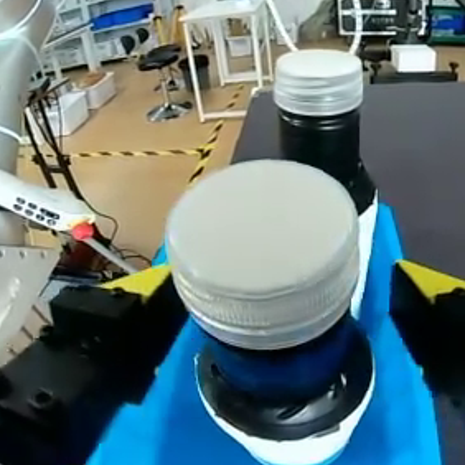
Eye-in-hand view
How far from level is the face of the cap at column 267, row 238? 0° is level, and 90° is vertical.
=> 10°
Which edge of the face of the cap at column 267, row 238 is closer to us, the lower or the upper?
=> Lower
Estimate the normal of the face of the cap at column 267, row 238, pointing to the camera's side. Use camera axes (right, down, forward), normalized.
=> [-0.15, -0.59, -0.79]
